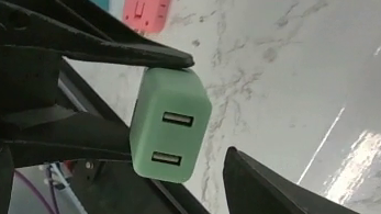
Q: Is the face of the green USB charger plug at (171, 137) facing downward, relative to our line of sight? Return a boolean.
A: true
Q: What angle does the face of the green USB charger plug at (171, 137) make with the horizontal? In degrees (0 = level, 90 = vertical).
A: 62°
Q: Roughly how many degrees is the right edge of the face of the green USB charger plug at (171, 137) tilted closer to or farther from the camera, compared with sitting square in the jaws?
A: farther from the camera by 6°
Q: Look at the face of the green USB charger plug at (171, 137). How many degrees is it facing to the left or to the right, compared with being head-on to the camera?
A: to the right by 13°
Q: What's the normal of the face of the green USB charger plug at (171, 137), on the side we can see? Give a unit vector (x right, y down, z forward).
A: x=0.25, y=0.34, z=-0.91
